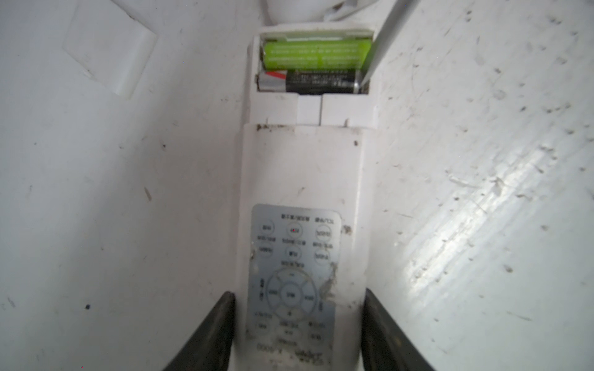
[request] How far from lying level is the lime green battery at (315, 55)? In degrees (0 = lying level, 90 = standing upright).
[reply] 2 degrees.
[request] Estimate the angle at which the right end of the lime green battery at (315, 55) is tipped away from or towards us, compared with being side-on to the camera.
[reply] Towards by 9 degrees.
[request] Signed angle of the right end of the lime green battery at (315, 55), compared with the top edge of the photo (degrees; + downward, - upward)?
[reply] -1
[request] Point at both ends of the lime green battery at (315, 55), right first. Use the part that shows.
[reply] (370, 54) and (262, 56)
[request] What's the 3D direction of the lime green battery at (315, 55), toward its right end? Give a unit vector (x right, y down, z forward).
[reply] [0.98, 0.10, -0.19]
